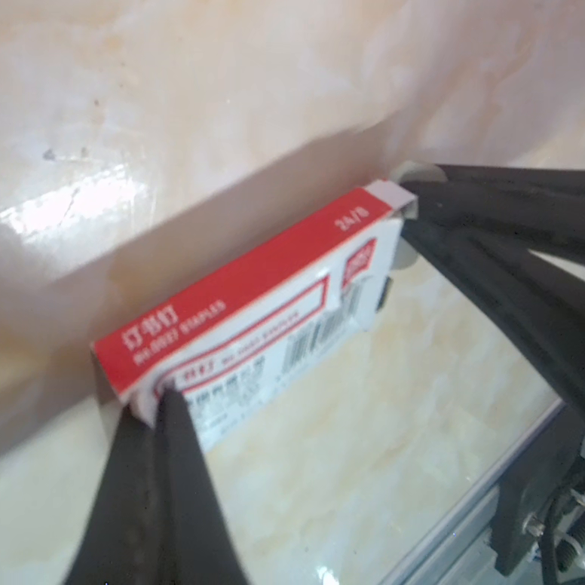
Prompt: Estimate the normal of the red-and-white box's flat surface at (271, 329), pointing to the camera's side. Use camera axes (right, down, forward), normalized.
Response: (0.68, 0.55, -0.47)

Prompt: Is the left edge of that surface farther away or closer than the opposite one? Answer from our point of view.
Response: Closer.

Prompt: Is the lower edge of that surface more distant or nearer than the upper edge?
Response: More distant.

